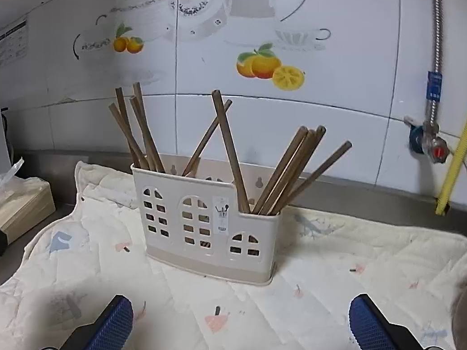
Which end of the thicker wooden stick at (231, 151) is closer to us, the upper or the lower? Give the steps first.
Ends: upper (215, 90); lower (246, 213)
Axis, lower to upper (right, down, forward): [-0.22, -0.84, -0.49]
Result: Upper
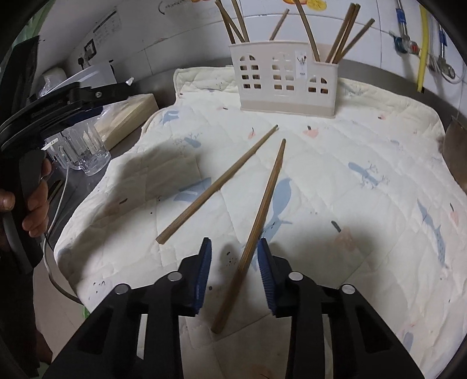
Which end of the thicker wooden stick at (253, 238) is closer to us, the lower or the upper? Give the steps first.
Ends: upper (285, 139); lower (215, 333)
Axis, lower to upper (right, down, forward): [0.36, -0.71, 0.61]
Result: Lower
